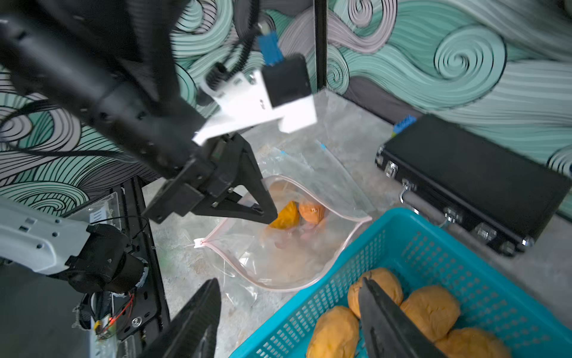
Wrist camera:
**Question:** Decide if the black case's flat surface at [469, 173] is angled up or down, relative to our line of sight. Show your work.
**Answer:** Normal (right, down, forward): x=-0.12, y=-0.64, z=-0.76
Result: up

